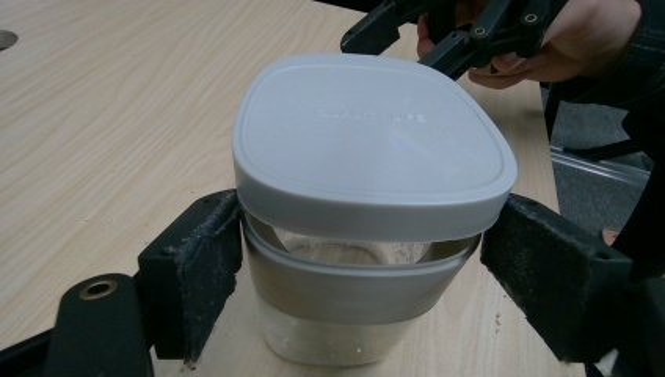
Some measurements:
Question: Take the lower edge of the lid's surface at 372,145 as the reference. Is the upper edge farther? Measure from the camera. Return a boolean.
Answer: True

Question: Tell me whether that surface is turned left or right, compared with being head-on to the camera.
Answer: Right

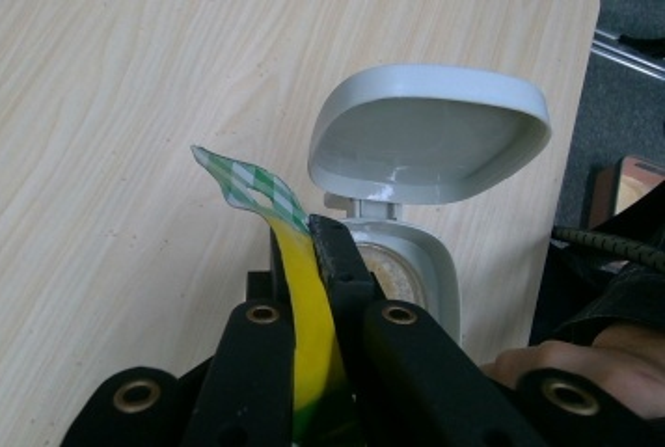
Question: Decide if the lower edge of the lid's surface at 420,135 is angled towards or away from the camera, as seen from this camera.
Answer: Away

